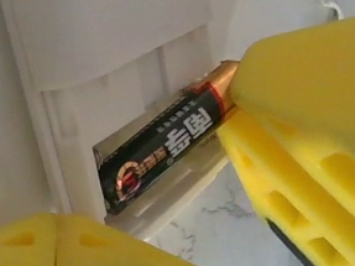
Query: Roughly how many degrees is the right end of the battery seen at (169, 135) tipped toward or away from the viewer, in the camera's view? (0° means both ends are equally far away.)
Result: 27 degrees away from the viewer
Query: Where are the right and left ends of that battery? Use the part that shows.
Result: (243, 67) and (97, 200)
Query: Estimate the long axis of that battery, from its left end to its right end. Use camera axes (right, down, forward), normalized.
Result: (0.65, -0.61, 0.45)
